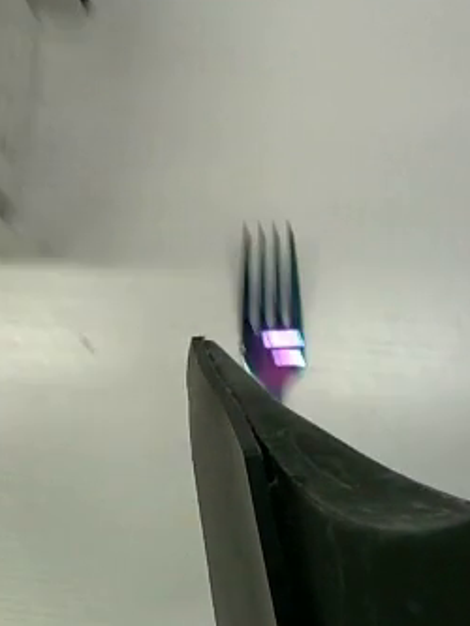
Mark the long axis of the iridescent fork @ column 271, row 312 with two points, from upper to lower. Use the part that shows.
column 269, row 224 and column 273, row 401
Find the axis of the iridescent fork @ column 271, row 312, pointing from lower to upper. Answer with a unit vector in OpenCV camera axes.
[-0.01, -0.99, 0.16]
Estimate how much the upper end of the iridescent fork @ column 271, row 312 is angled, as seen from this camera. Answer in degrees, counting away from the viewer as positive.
9
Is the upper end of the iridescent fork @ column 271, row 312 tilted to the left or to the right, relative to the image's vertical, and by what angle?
1° to the left.
